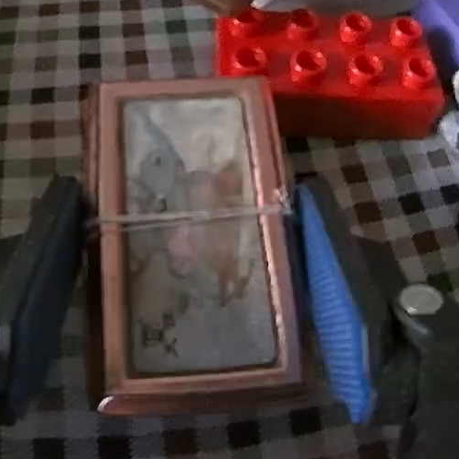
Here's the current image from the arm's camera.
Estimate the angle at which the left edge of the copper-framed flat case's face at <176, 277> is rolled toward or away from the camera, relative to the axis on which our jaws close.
5° toward
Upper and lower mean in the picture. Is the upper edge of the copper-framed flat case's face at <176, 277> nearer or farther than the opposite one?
Farther
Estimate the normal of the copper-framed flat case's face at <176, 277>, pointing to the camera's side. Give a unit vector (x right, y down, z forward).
x=0.16, y=-0.27, z=-0.95
